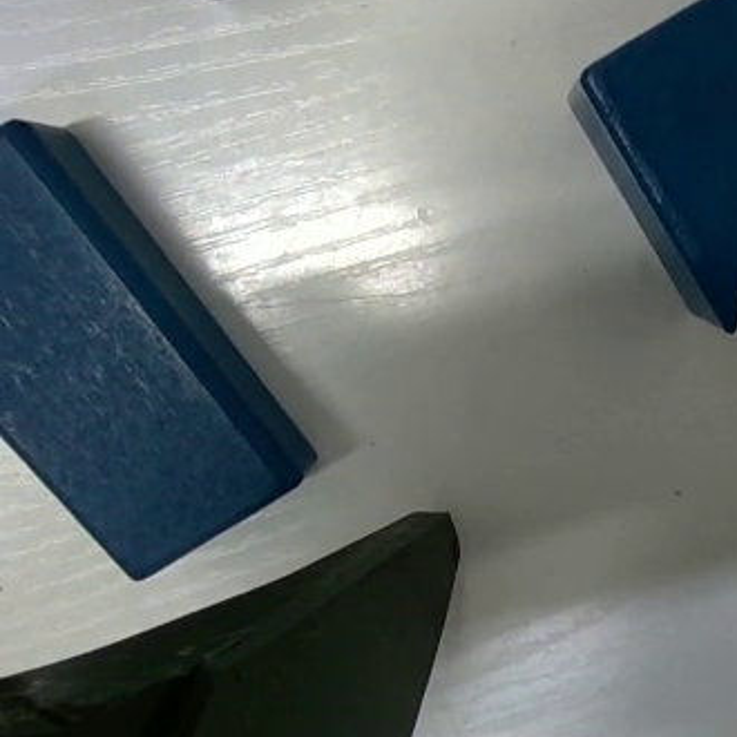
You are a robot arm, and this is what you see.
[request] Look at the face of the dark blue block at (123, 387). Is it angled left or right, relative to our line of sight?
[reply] left
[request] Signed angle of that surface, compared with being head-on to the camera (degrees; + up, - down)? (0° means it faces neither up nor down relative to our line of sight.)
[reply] -12
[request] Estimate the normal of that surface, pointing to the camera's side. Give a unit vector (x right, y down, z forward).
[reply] x=-0.13, y=0.17, z=-0.98
